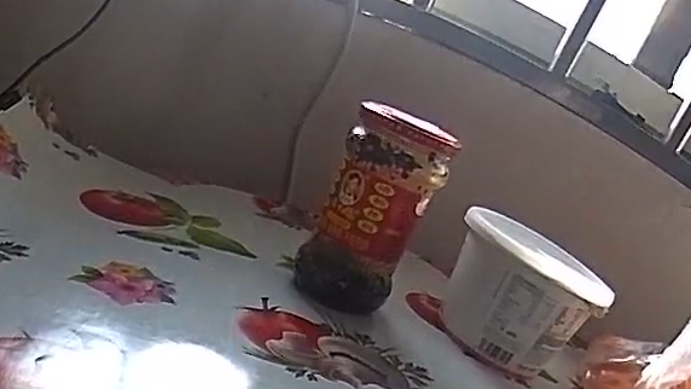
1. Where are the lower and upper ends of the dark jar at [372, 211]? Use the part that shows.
[332, 308] and [411, 115]
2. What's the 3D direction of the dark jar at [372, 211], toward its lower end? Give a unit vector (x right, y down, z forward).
x=-0.35, y=0.91, z=0.21
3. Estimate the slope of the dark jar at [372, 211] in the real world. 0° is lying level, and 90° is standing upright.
88 degrees
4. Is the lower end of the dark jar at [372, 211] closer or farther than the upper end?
farther
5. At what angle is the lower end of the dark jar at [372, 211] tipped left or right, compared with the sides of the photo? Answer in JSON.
{"direction": "left", "degrees": 22}
